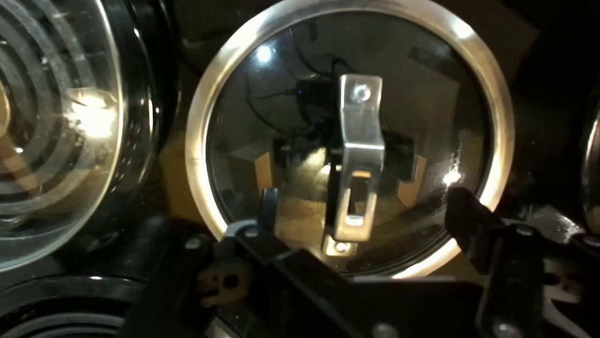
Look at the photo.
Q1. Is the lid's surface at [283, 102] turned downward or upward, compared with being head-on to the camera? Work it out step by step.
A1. Normal (right, down, forward): x=0.01, y=0.37, z=-0.93
Result: downward

